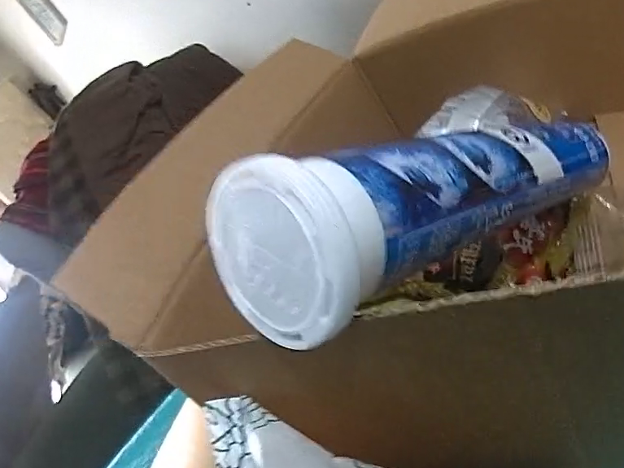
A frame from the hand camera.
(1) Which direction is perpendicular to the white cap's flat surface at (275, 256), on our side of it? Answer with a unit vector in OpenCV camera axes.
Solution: [-0.67, 0.28, -0.68]
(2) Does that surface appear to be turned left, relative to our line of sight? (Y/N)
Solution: Y
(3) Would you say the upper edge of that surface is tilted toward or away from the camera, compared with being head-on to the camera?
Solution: Toward the camera
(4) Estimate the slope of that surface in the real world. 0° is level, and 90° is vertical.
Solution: 64 deg
